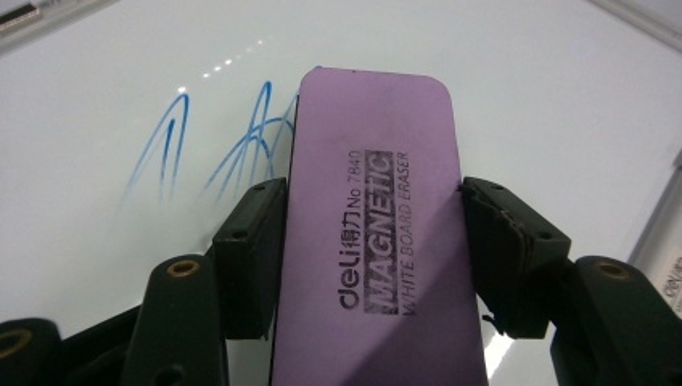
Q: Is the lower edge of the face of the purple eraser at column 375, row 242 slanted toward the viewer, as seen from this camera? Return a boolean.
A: true
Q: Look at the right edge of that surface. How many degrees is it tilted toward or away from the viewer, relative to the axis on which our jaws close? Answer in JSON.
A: {"direction": "away", "degrees": 3}
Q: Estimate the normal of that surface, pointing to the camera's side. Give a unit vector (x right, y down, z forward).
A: x=0.06, y=-0.40, z=-0.91
